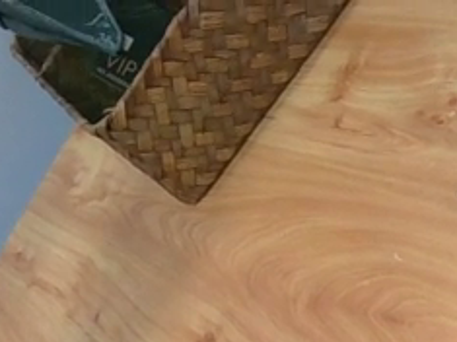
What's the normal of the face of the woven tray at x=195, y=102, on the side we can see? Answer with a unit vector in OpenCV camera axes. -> [0.39, 0.32, -0.87]
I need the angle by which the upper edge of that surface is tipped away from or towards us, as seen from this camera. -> 16° towards us.
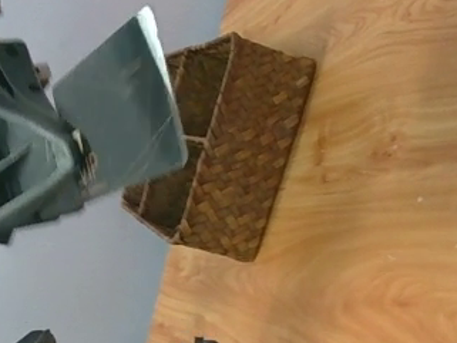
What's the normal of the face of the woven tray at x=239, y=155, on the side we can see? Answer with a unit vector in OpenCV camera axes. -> [0.38, 0.10, -0.92]
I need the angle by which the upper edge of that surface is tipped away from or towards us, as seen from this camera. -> 5° towards us.
